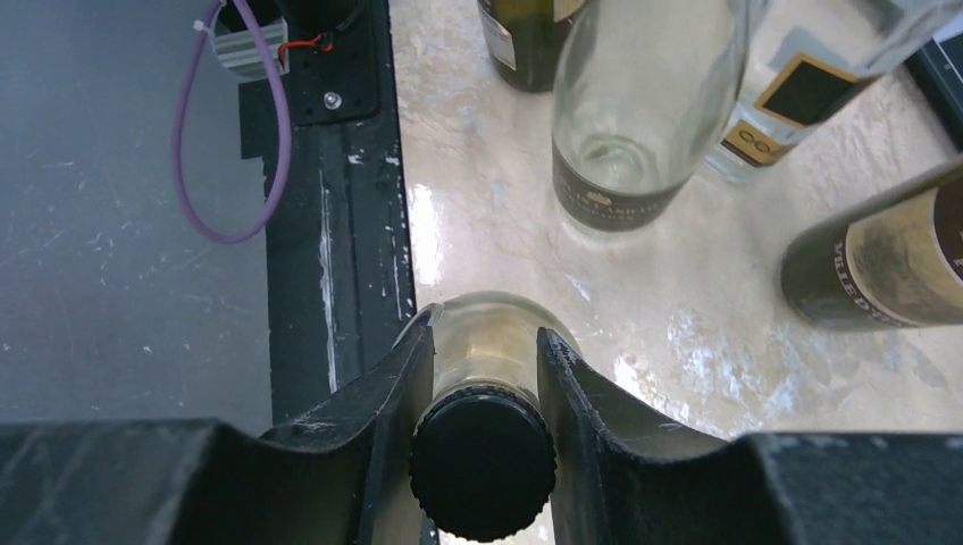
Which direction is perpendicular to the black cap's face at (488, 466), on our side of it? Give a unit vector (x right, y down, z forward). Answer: (-0.06, -0.12, -0.99)
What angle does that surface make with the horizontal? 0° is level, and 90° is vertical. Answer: 5°
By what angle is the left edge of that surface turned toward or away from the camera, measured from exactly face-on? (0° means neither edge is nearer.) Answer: 3° away from the camera
